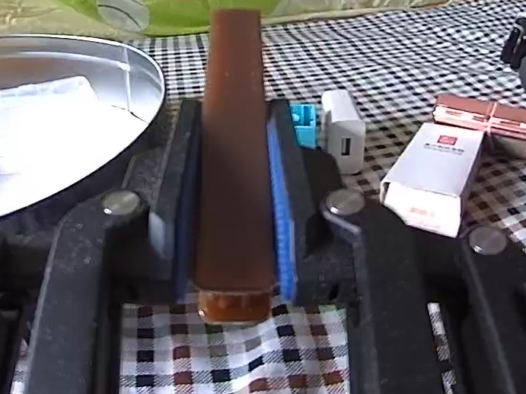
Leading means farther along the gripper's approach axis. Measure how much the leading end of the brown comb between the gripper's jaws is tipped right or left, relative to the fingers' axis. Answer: right by 1°
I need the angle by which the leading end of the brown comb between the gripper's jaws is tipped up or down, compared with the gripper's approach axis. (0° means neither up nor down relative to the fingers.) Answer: up by 22°
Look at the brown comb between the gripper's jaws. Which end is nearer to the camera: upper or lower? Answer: lower
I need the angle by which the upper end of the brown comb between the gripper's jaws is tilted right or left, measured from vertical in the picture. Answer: 0°
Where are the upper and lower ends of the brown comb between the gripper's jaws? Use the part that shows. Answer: column 236, row 9 and column 233, row 324
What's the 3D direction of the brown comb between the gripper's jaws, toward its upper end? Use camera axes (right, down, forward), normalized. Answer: (-0.03, -0.88, 0.47)
